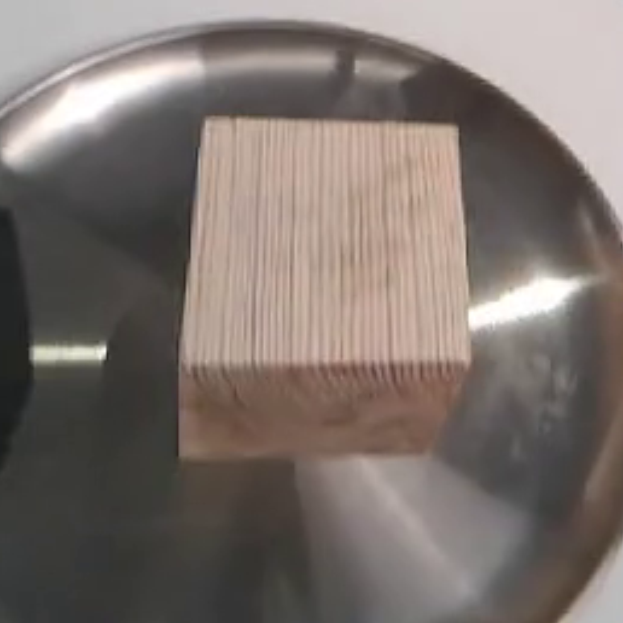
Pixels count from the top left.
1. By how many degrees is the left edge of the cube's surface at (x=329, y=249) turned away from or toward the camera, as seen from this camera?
6 degrees toward the camera
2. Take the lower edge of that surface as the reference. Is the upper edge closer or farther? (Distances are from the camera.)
Farther
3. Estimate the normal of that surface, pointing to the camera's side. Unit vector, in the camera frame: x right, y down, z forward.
(0.07, -0.42, -0.90)
